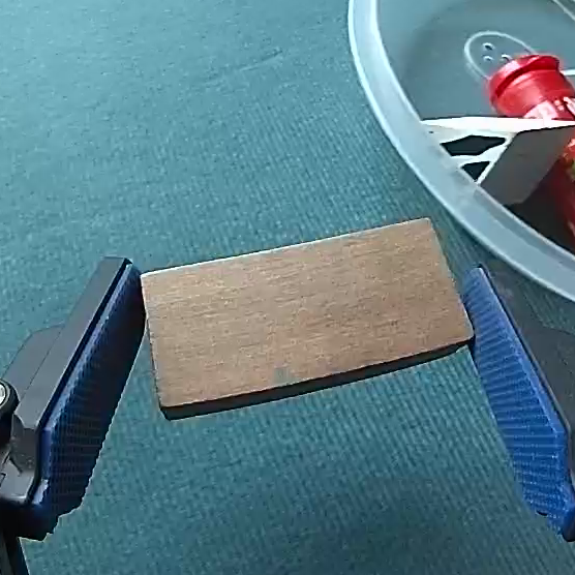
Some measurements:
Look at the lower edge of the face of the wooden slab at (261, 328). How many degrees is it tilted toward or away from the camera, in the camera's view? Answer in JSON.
{"direction": "toward", "degrees": 23}
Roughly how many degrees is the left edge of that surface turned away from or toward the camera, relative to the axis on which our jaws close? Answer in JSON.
{"direction": "away", "degrees": 4}
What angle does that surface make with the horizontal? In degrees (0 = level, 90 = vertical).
11 degrees.
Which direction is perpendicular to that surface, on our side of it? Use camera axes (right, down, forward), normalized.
x=-0.08, y=-0.45, z=-0.89
